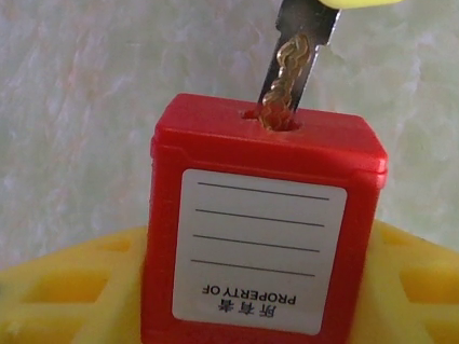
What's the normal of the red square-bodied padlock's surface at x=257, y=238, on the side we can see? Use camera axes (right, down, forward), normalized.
[-0.09, 0.42, -0.90]
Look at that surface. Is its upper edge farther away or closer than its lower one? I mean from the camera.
closer
